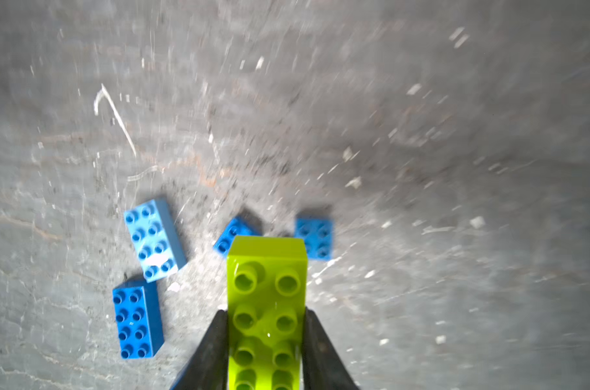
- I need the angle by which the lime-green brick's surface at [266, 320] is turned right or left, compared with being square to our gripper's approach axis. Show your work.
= Normal (right, down, forward): [0.11, 0.13, -0.99]
Fingers: [-0.09, -0.44, 0.89]
Result: 0 degrees
